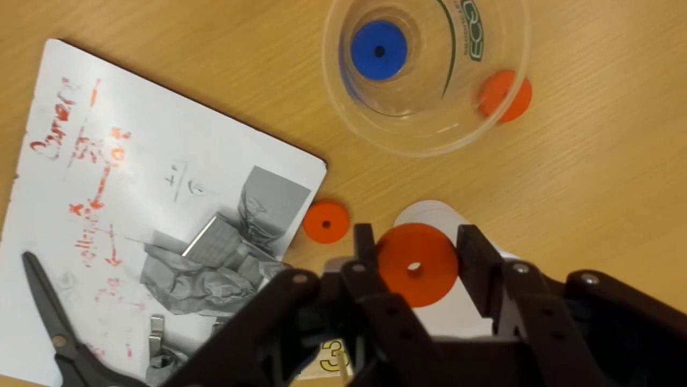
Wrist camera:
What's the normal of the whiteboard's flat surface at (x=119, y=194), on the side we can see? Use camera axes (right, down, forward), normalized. [0.06, 0.35, -0.94]
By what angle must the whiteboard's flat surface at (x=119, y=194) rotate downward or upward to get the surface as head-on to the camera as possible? turn it up by 23 degrees
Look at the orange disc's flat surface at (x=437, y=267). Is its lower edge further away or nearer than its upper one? further away
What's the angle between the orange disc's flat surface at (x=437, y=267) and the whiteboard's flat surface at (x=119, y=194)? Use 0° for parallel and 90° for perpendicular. 13 degrees
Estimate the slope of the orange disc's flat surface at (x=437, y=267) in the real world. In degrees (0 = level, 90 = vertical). 15 degrees
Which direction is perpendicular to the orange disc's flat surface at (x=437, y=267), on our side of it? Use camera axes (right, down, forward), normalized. [0.02, 0.13, -0.99]
